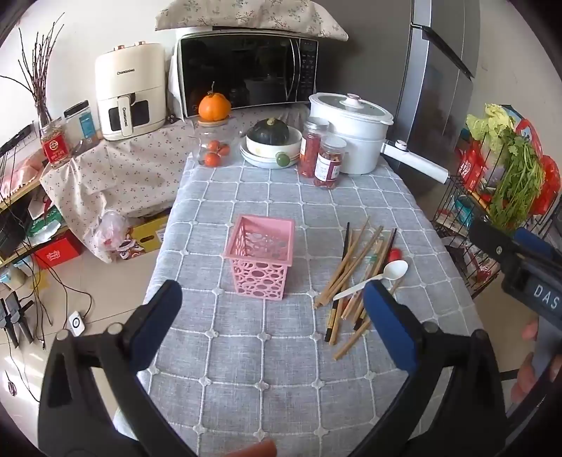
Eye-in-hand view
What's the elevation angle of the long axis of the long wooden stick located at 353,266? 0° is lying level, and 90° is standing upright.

3 deg

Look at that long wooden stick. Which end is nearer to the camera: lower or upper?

the lower end

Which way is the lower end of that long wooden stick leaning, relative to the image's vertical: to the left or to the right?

to the left

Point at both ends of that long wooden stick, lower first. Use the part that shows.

322,303 and 382,226

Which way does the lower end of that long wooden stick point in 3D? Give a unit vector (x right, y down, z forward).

(-0.67, 0.46, -0.58)

